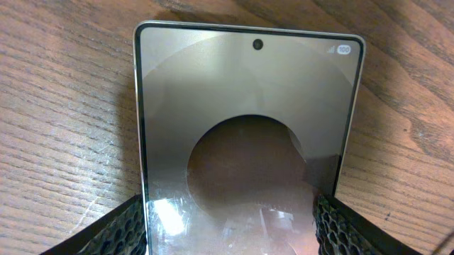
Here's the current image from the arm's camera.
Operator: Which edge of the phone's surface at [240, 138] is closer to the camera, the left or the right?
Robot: the left edge
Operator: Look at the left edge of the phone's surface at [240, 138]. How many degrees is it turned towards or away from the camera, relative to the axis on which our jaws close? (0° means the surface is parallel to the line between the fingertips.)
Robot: towards the camera by 8 degrees
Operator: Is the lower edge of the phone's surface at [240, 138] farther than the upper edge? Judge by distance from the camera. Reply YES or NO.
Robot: YES
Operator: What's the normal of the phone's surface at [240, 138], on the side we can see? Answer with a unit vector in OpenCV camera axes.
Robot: [0.12, 0.30, -0.94]
